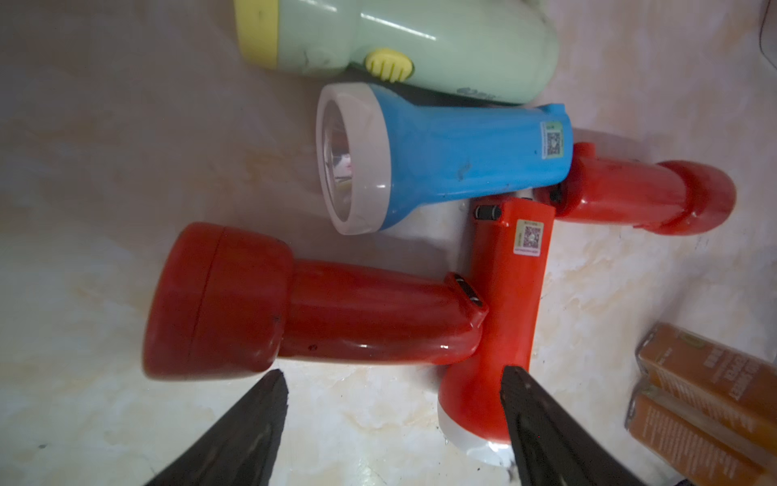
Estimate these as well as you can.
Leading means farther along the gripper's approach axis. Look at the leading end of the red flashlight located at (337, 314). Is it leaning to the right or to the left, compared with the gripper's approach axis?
right

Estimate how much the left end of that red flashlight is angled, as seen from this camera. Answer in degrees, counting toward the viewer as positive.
28

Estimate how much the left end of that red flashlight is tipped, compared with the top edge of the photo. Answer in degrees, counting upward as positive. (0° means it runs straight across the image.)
4

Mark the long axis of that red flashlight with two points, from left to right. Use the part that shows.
(153, 300) and (488, 325)

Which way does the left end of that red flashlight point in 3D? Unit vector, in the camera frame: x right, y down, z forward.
(-0.85, -0.19, -0.49)

